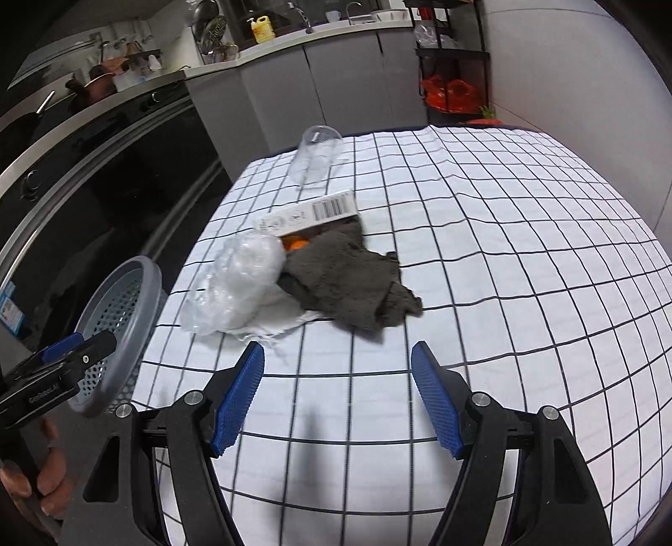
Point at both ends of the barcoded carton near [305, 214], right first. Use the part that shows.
[356, 200] and [256, 230]
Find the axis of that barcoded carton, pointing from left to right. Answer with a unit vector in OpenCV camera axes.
(0.96, -0.24, -0.15)
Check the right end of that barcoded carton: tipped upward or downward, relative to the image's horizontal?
up
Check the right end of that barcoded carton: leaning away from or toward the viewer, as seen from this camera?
toward
